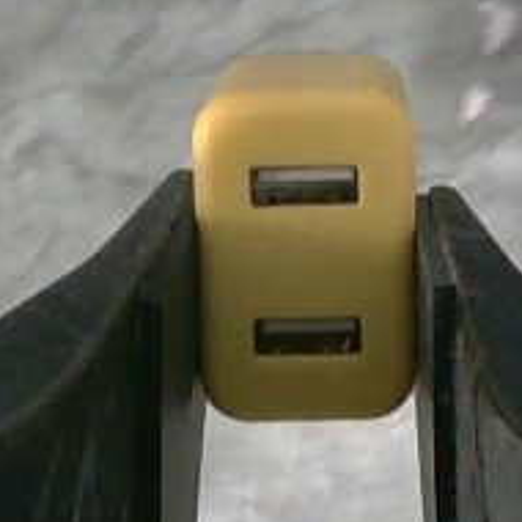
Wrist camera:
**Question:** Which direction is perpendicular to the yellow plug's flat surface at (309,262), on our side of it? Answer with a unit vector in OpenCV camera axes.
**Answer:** [-0.09, 0.36, -0.93]

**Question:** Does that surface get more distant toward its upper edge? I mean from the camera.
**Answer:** nope

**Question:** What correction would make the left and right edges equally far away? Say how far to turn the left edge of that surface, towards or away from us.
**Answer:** turn it towards us by 3 deg

